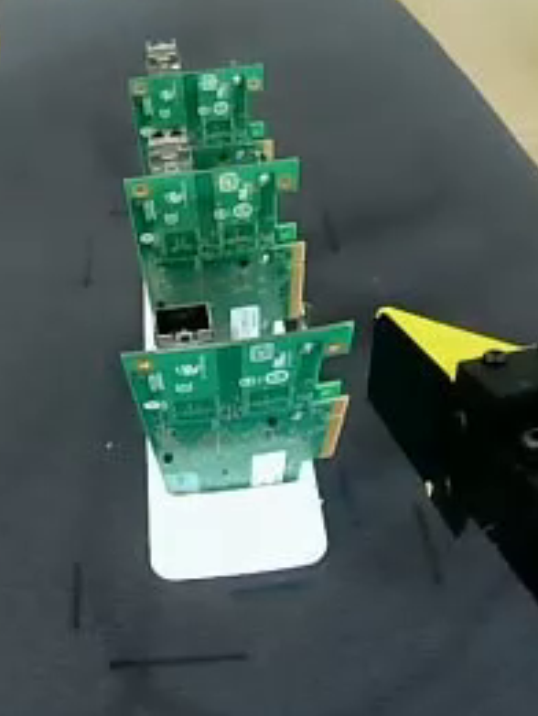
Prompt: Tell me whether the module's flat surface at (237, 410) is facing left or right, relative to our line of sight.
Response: right

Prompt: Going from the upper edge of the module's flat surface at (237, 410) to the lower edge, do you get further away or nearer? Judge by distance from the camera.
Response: further away

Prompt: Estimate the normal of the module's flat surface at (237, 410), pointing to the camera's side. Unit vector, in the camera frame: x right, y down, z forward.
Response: x=0.16, y=0.82, z=-0.54

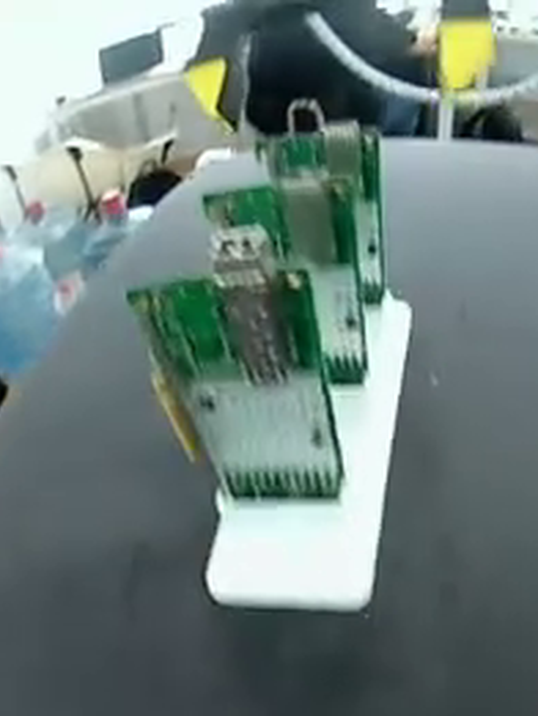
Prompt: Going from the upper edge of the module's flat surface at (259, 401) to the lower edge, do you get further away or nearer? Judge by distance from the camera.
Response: further away

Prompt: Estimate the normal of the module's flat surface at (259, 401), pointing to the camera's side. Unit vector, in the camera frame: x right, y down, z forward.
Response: x=-0.16, y=0.61, z=-0.78

